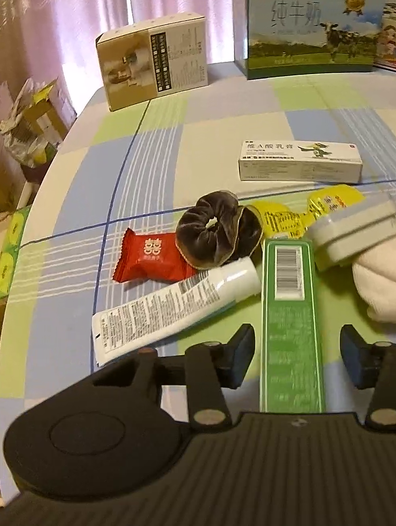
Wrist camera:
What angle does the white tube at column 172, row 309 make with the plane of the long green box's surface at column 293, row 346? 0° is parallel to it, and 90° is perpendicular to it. 11°
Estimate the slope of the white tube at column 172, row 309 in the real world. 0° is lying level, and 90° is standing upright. 13°
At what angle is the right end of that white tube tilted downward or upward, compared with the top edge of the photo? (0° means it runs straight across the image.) 24° upward
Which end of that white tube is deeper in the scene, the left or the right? the left end
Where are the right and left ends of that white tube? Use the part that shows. column 256, row 271 and column 90, row 346
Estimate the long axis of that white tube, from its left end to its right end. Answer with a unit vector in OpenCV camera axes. (0.89, -0.41, -0.21)
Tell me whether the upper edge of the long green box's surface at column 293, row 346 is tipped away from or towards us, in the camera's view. away from us
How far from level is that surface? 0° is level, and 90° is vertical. 7°
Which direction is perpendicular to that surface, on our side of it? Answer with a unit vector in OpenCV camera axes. (-0.26, -0.65, -0.72)
